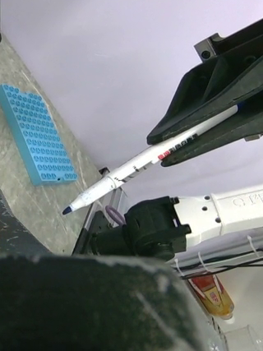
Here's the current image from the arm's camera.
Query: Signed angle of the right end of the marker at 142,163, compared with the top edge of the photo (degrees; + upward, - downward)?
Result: 31
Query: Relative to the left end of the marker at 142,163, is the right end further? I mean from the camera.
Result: Yes
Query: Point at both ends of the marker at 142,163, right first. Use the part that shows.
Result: 239,104 and 61,211
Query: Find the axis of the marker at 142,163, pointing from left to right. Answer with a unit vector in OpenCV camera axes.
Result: x=0.78, y=-0.51, z=0.36
